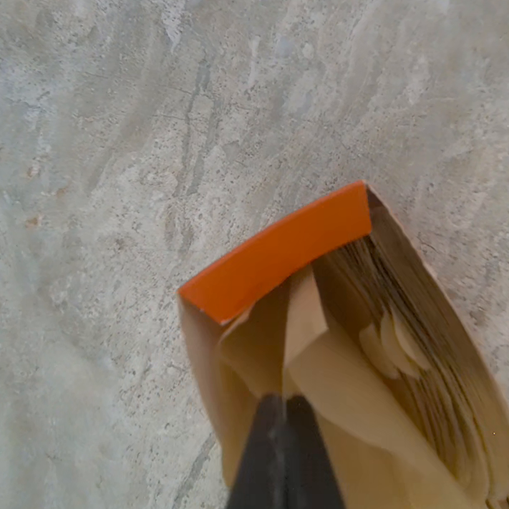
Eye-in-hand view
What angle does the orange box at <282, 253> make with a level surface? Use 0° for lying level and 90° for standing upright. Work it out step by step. Ends: right <372, 198>; left <187, 312>
Axis, left to right (right, down, forward): x=0.85, y=-0.48, z=-0.24
Up: x=-0.40, y=0.07, z=-0.91
Result: 9°
